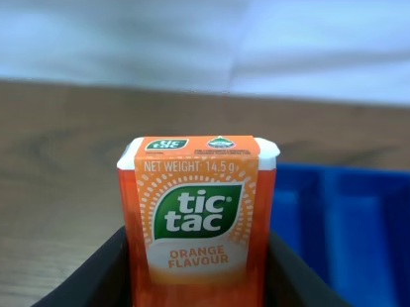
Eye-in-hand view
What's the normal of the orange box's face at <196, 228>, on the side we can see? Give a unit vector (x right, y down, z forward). (0.05, 0.37, -0.93)
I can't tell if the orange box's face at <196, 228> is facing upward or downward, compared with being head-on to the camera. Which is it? down
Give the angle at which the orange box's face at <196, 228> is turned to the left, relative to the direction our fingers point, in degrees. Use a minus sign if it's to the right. -4
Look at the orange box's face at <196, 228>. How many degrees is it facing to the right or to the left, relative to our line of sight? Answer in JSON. {"direction": "right", "degrees": 2}
